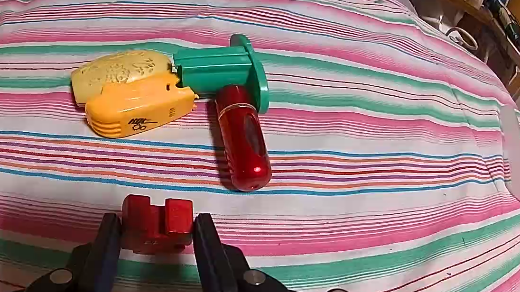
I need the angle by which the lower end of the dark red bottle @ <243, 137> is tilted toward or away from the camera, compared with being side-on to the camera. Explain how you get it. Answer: Ends: lower <252, 190>; upper <231, 84>
Axis, upper to lower (right, down, forward): x=0.19, y=0.87, z=-0.45
Result: 30 degrees toward
